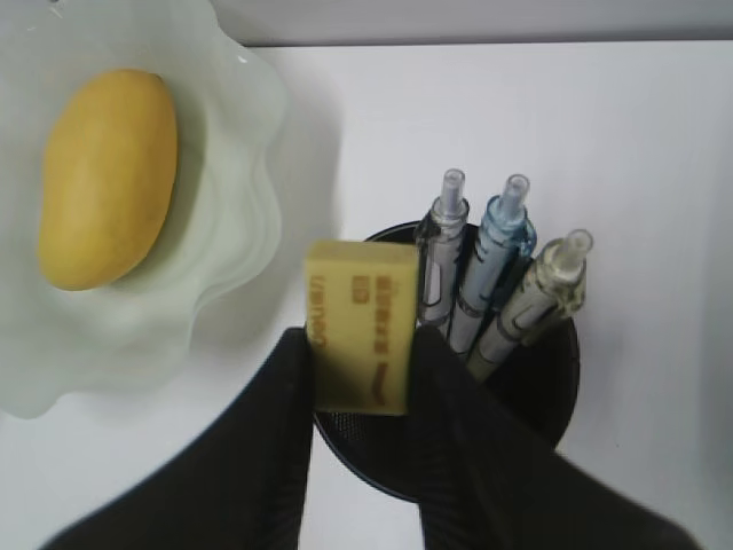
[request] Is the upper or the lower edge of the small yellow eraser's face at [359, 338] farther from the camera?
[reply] lower
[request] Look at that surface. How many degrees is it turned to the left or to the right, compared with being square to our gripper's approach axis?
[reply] left by 3 degrees
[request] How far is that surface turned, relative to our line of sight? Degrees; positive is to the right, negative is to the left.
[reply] -3
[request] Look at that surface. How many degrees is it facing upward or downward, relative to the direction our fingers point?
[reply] down by 5 degrees
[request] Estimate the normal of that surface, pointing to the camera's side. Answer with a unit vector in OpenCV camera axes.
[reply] x=-0.03, y=0.52, z=-0.85
